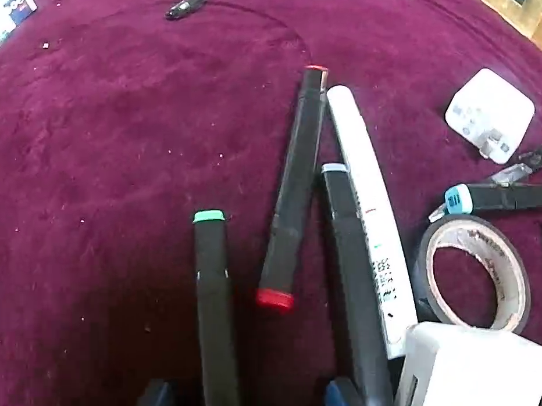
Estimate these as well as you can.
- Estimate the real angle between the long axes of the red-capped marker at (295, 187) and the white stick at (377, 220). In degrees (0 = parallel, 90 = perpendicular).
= 15 deg
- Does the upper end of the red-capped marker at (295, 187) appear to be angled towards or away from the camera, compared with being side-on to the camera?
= away
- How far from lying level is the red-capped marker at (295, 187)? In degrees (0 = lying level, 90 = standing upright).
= 1 deg
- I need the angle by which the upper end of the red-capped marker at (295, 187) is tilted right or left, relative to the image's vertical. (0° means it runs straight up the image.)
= right by 11 deg
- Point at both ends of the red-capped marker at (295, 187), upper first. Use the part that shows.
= (317, 66) and (271, 309)
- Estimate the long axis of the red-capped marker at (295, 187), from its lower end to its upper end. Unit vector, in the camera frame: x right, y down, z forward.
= x=0.19, y=-0.79, z=0.58
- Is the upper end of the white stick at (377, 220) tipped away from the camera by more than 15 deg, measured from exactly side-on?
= yep
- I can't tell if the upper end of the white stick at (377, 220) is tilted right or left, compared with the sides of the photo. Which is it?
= left
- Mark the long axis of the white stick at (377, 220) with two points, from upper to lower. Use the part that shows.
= (335, 86) and (404, 357)
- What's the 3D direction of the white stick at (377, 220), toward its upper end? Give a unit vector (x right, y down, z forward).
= x=-0.07, y=-0.80, z=0.59
